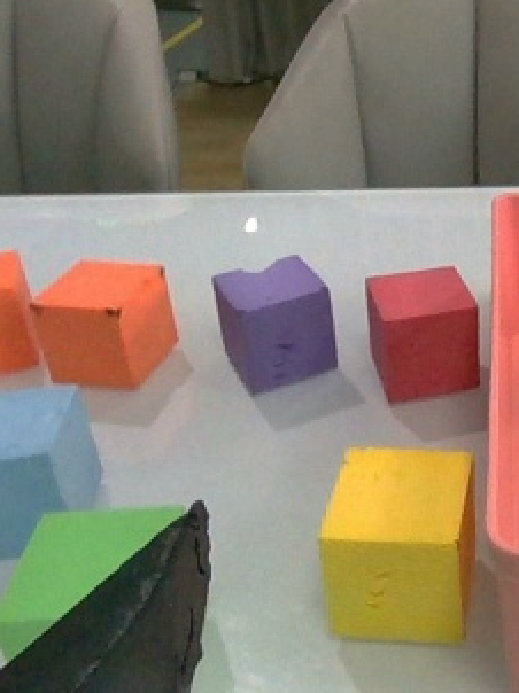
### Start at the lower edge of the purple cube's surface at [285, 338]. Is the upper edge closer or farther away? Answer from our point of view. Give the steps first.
Normal (right, down, forward): [0.33, 0.48, -0.81]
Result: Closer.

